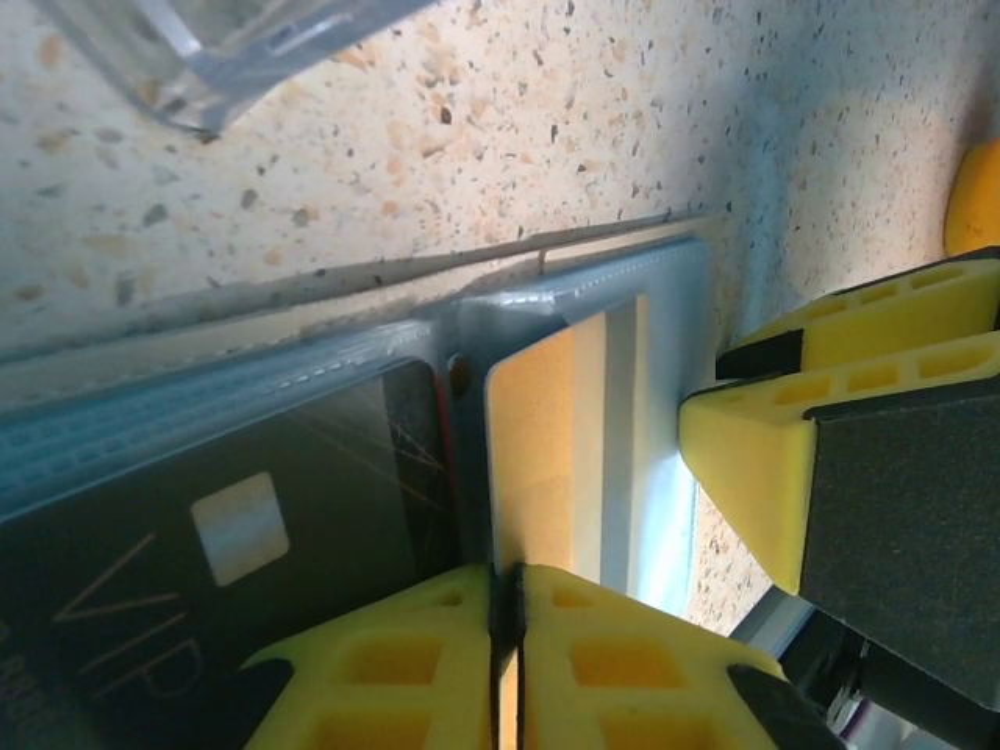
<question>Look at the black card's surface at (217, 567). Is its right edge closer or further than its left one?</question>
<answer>Further</answer>
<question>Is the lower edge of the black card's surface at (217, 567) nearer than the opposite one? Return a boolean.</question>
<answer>False</answer>
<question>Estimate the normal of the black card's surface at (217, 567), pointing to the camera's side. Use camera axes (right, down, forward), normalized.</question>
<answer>(0.70, 0.15, -0.70)</answer>
